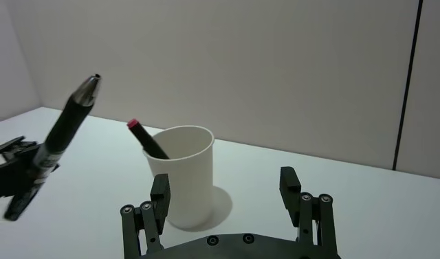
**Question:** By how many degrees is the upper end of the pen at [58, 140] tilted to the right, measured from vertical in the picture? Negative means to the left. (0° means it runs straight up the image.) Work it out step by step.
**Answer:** Ends: upper [96, 73]; lower [12, 220]
Result: 29

